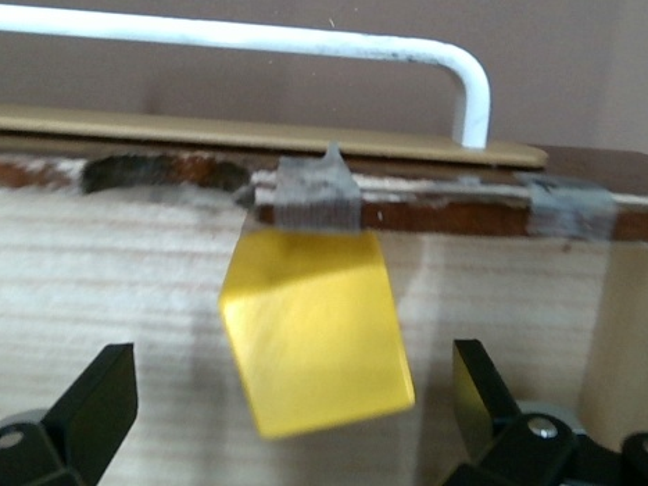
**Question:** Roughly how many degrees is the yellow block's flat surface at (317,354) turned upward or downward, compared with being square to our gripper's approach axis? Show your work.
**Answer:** Normal (right, down, forward): x=-0.01, y=0.33, z=-0.94
Fingers: x=0.00, y=-0.27, z=0.96
Result: 3° down

